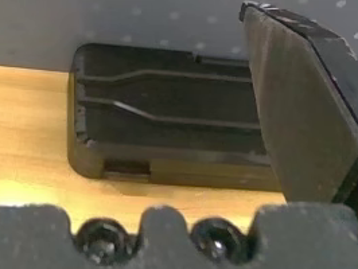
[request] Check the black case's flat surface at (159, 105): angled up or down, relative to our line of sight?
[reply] up
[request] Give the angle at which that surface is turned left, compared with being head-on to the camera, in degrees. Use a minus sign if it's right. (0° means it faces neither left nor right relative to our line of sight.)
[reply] -19
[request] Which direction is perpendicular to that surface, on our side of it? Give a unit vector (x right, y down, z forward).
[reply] (0.30, -0.51, -0.81)
